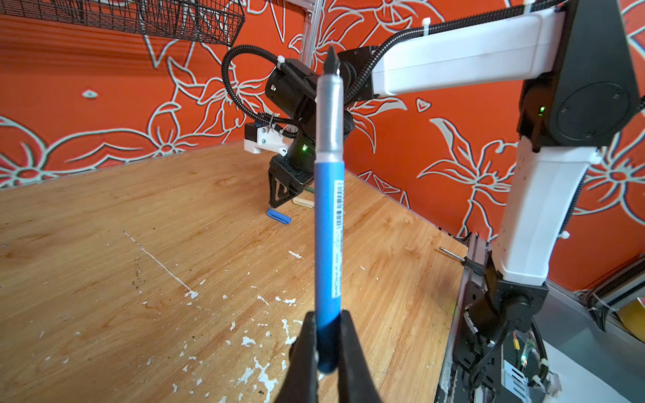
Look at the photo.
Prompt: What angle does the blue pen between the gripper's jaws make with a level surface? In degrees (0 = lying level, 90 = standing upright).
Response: 57°

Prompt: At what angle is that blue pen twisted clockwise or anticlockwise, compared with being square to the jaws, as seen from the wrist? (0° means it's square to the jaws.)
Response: 1° clockwise

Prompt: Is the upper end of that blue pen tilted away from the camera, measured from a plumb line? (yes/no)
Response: yes

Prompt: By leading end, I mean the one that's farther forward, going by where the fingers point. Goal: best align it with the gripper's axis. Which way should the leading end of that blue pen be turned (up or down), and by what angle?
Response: turn it 69° down

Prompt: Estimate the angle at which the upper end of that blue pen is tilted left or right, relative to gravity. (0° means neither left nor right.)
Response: 21° left

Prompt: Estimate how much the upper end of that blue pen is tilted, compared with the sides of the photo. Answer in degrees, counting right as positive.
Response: 1

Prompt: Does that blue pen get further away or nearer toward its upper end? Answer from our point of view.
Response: nearer

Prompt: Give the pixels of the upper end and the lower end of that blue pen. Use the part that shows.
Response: (331, 46) and (327, 373)

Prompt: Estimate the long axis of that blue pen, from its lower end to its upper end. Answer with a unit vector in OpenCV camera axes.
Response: (0.01, -0.99, -0.12)

